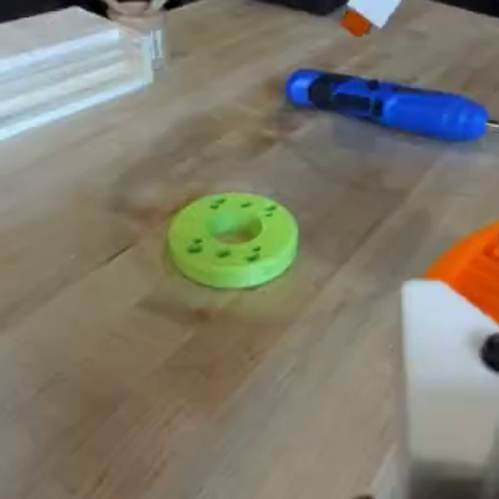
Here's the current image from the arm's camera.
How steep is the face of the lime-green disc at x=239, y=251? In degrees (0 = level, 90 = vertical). 1°
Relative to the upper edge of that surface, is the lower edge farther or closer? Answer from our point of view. closer
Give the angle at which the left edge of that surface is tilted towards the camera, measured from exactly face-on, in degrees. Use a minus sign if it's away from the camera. -3
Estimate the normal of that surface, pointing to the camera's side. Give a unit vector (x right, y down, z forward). [-0.03, -0.76, -0.65]
